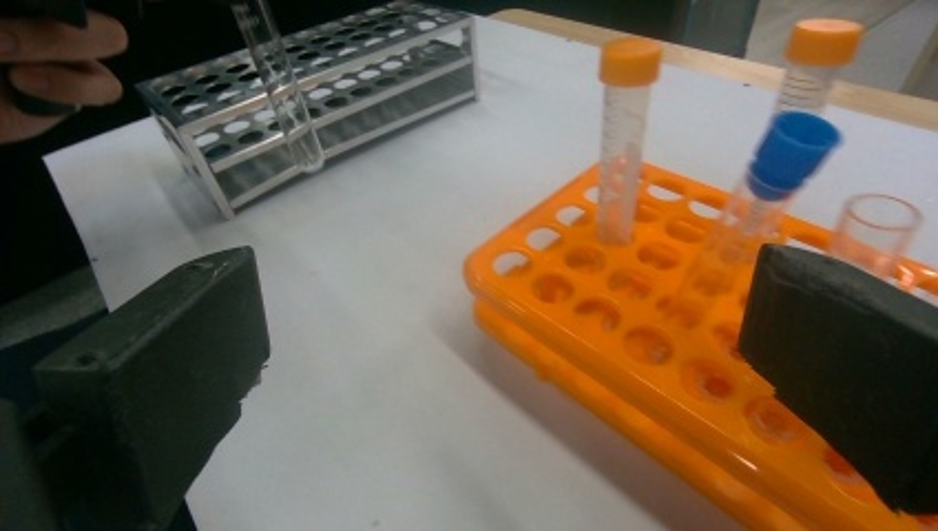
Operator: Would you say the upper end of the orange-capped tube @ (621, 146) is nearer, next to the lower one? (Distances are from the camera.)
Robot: yes
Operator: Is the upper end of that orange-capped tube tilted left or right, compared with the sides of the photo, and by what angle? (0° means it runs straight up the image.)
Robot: right by 6°
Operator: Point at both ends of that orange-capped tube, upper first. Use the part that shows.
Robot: (632, 39) and (612, 244)
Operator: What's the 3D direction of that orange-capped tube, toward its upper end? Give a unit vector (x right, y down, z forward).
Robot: (-0.12, -0.73, -0.67)
